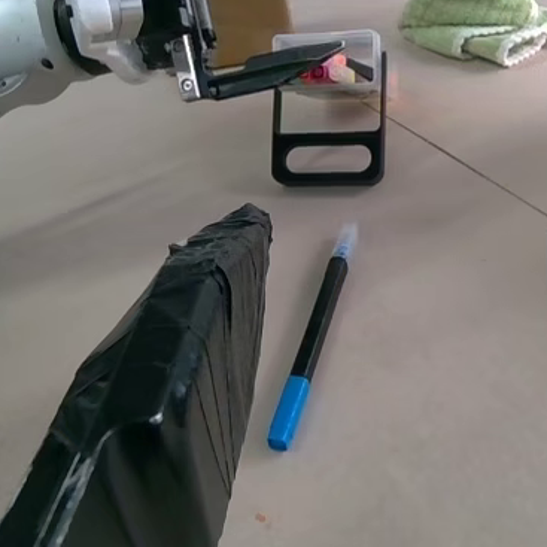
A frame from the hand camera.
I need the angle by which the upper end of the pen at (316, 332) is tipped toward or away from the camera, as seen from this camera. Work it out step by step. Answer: Ends: upper (351, 223); lower (277, 450)
Axis, lower to upper (right, down, forward): [0.29, -0.66, 0.70]
Result: 42 degrees away from the camera
